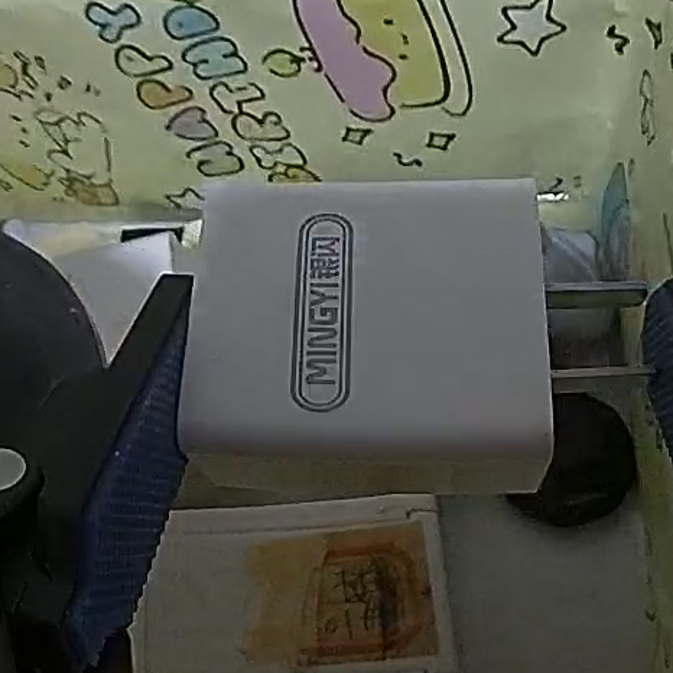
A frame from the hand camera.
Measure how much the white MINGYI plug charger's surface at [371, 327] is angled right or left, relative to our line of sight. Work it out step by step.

Normal (right, down, forward): [-0.12, -0.34, -0.93]
Result: 5 degrees left

